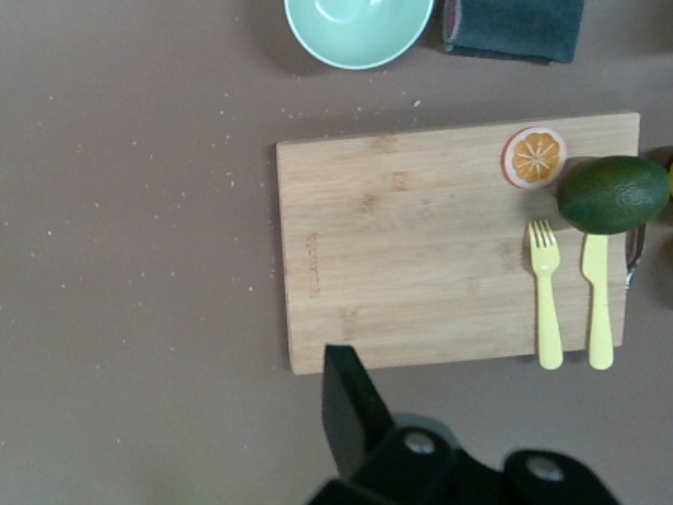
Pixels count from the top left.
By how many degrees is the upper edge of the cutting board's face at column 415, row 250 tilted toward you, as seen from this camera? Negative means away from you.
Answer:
24
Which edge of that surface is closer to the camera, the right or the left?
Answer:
left
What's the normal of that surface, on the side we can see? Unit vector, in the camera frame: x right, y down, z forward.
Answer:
[0.21, 0.40, -0.89]
